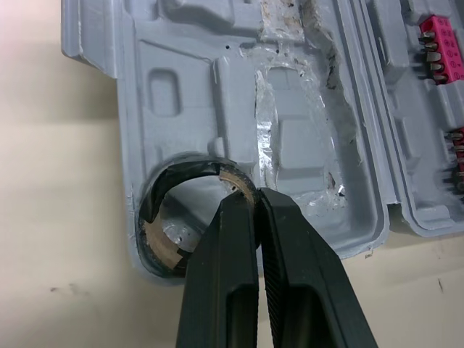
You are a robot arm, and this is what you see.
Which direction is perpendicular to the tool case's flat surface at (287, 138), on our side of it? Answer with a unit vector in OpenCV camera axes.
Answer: x=0.29, y=-0.14, z=-0.95
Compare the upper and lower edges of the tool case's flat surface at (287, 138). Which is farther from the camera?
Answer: The upper edge.
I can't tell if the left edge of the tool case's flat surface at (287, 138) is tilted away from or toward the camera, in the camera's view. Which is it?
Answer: Toward the camera.
